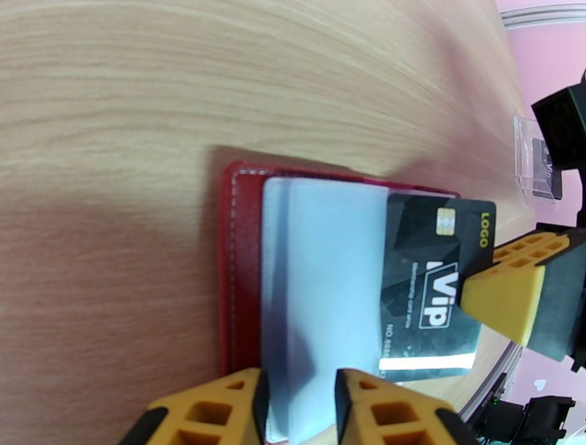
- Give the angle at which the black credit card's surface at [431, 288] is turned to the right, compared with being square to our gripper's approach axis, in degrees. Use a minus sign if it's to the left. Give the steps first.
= Normal (right, down, forward): [-0.11, 0.06, -0.99]
Fingers: [0.00, -0.44, 0.90]
Result: -7
